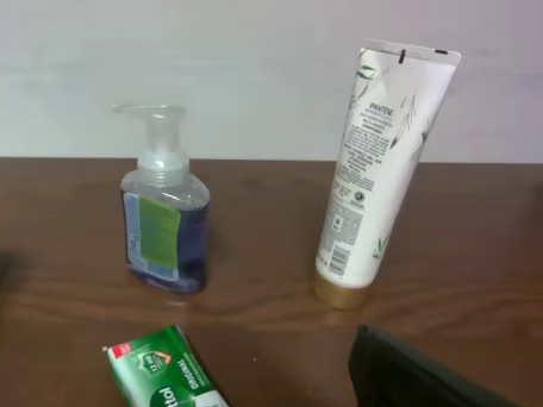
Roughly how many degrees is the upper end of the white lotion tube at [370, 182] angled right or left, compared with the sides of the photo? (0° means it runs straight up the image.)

Right by 16°.

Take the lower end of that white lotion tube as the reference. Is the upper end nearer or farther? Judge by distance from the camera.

Nearer.

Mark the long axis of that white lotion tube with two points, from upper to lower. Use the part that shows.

[411, 41] and [333, 307]

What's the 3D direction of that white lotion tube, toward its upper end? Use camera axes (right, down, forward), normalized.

x=0.15, y=-0.90, z=-0.41

